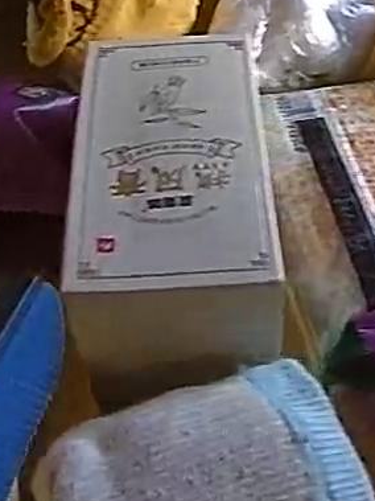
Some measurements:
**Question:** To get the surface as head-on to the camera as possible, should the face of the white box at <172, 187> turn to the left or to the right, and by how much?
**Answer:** turn it right by 7 degrees

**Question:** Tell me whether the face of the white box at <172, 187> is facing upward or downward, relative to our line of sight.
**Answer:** up

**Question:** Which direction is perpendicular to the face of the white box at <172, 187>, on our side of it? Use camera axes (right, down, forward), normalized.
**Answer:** [-0.08, -0.62, -0.78]

